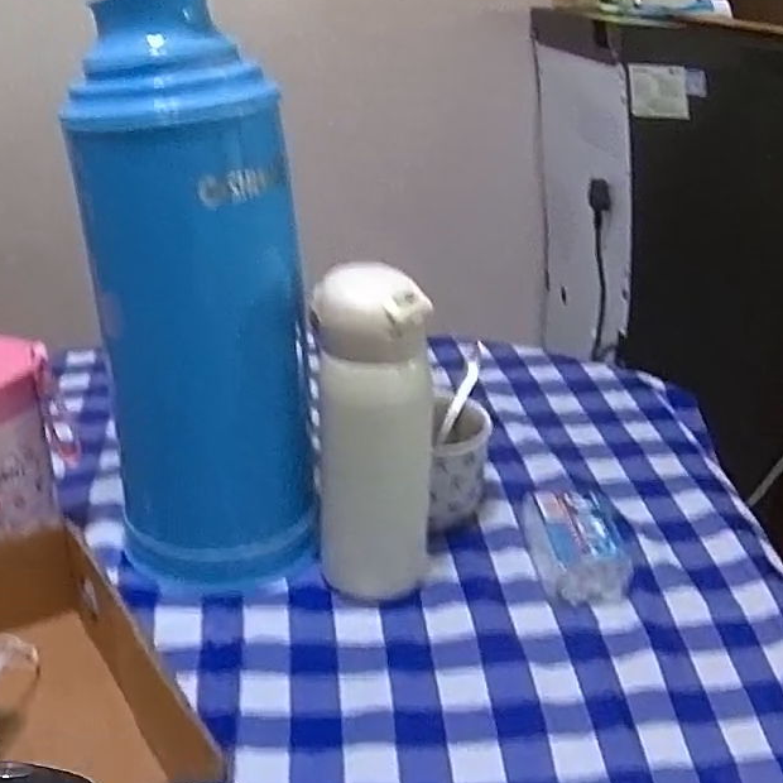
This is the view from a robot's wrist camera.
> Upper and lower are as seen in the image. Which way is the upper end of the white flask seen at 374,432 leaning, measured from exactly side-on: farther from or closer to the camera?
Closer to the camera.
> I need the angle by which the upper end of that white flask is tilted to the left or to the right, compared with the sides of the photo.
1 degree to the right.
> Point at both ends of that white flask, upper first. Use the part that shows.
371,262 and 364,603
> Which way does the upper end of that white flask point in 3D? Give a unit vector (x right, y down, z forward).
(0.03, -0.92, -0.39)
